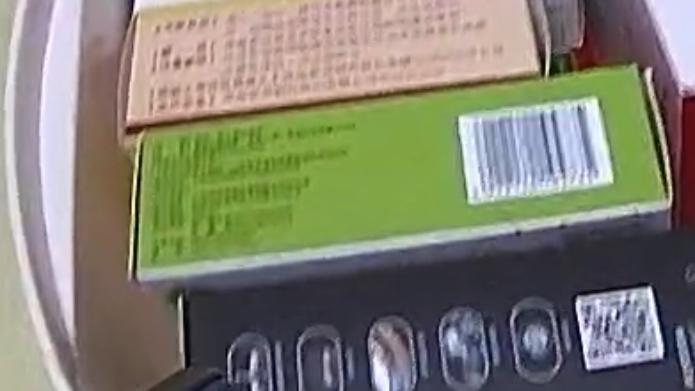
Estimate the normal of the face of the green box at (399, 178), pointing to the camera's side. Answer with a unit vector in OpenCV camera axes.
x=-0.16, y=-0.59, z=-0.79
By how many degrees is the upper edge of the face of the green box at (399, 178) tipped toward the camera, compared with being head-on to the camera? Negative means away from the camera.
-37
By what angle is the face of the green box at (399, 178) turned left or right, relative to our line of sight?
Left by 9°
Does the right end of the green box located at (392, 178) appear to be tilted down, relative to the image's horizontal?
No
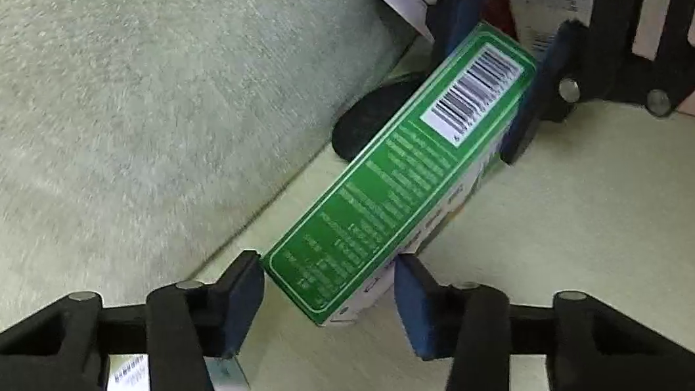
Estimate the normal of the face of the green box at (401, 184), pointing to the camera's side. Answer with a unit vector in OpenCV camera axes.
x=-0.13, y=-0.27, z=-0.95
